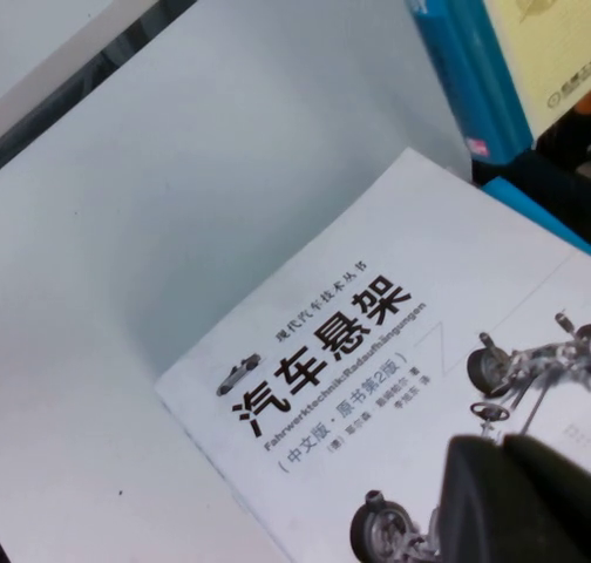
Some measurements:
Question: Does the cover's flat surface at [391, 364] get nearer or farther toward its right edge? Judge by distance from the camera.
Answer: nearer

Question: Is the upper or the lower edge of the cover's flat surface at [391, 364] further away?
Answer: upper

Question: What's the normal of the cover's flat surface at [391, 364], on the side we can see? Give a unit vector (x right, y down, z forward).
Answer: x=-0.24, y=-0.53, z=-0.81

